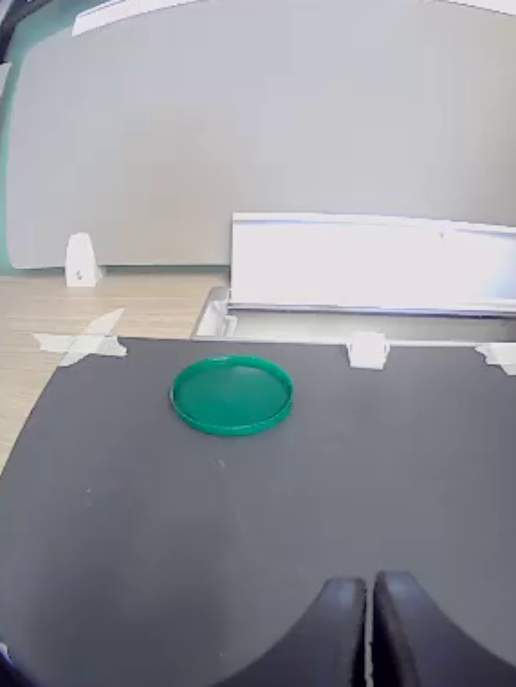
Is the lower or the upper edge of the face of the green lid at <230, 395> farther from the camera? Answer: upper
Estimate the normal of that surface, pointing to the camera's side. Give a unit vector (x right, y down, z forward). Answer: [-0.03, -0.87, -0.50]
